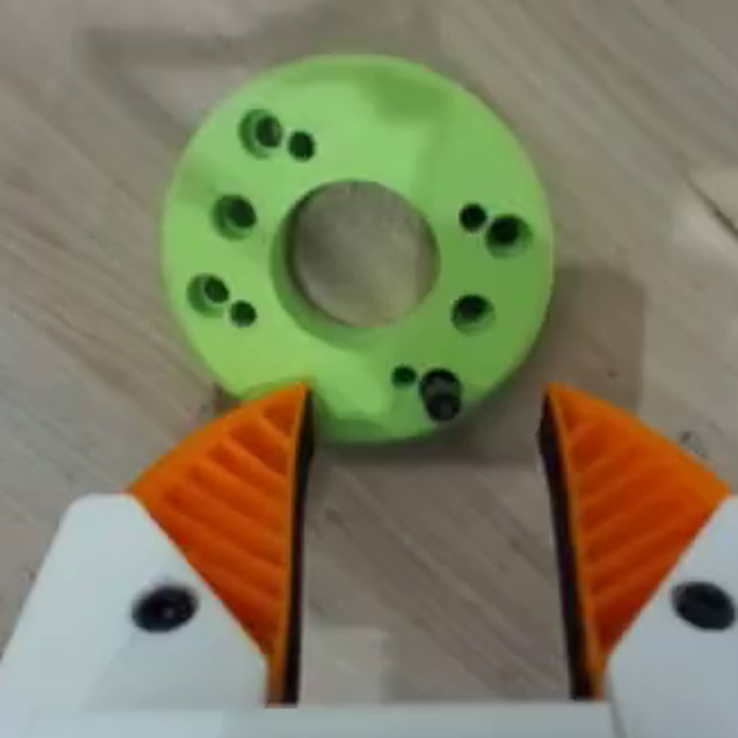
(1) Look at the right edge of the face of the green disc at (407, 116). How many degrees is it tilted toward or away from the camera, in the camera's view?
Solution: 2° toward the camera
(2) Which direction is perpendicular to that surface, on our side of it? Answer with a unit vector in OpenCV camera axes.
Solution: [-0.08, 0.30, -0.95]
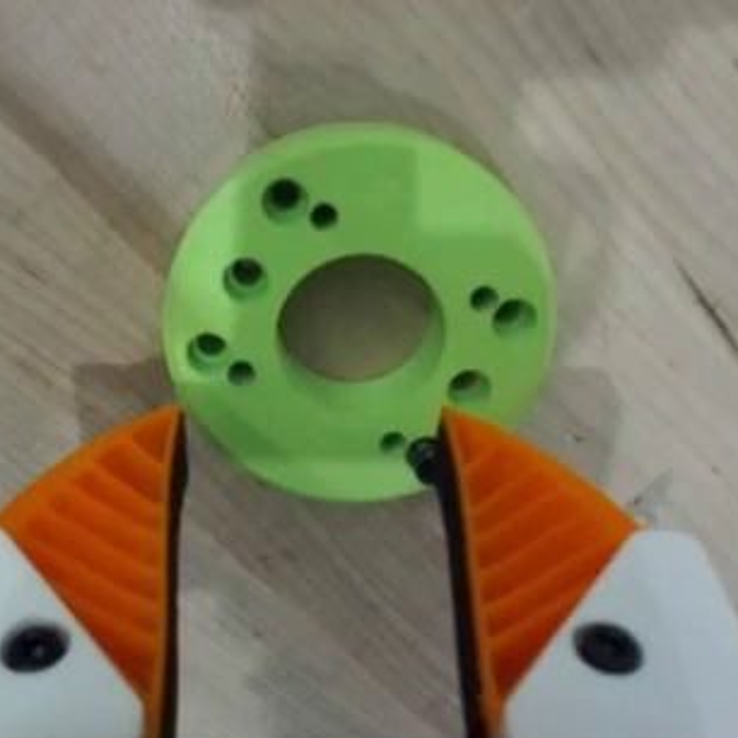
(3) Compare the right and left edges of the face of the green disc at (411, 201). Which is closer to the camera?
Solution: the left edge
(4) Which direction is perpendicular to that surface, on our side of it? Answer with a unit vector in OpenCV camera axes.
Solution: [0.10, 0.38, -0.92]
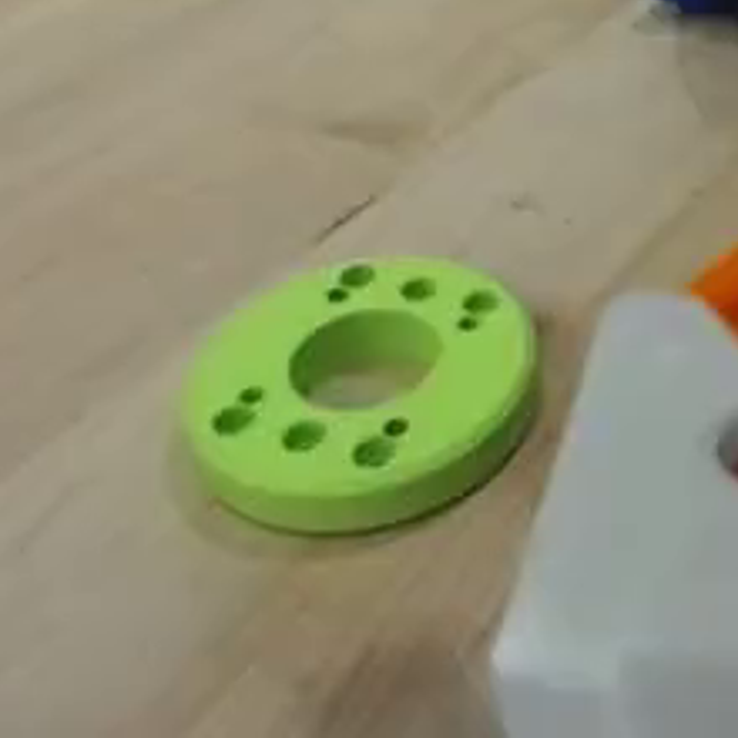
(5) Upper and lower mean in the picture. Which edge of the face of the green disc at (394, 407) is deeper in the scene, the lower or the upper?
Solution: the upper edge
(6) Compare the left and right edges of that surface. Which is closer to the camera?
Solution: the right edge
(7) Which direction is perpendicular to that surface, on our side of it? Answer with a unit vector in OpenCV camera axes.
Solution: [-0.15, -0.70, -0.70]
